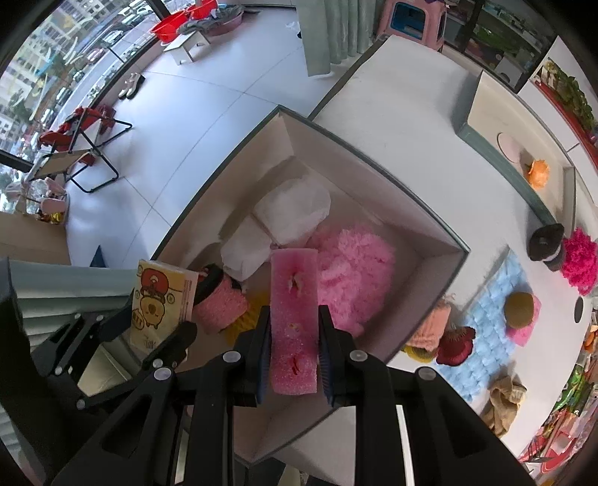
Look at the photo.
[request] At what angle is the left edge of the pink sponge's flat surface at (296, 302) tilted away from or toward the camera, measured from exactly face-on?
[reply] 0 deg
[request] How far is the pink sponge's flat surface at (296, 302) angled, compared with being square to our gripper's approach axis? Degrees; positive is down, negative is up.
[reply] -28
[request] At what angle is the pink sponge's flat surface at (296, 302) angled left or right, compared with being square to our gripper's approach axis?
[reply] Left by 2 deg
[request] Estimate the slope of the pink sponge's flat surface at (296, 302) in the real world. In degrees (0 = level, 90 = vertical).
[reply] 11 deg
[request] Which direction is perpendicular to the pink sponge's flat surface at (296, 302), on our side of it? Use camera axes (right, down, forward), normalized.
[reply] x=0.00, y=-0.28, z=-0.96
